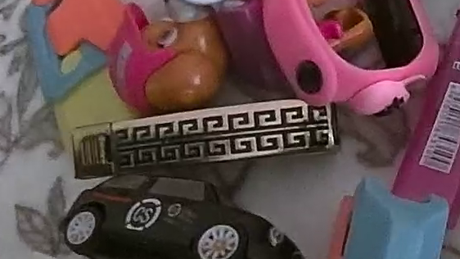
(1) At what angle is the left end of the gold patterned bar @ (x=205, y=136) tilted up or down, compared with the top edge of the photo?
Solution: Down by 6 degrees
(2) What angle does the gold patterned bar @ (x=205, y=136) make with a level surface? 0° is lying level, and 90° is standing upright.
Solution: 6 degrees
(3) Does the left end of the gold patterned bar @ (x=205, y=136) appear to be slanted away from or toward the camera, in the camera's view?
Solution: Away from the camera
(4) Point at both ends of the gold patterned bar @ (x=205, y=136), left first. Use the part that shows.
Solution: (x=72, y=154) and (x=339, y=123)
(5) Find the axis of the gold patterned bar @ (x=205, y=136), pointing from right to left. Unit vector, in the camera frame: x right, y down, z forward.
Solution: [-0.95, 0.10, 0.31]
